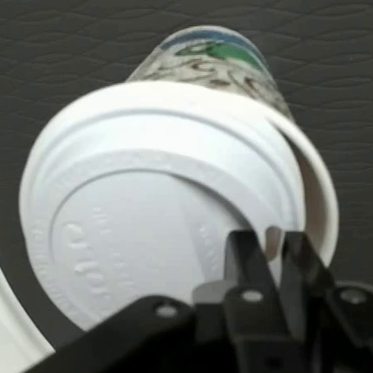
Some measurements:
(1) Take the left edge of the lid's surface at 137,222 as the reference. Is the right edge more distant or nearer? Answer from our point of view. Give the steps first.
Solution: Normal (right, down, forward): [-0.09, 0.43, -0.90]
Result: nearer
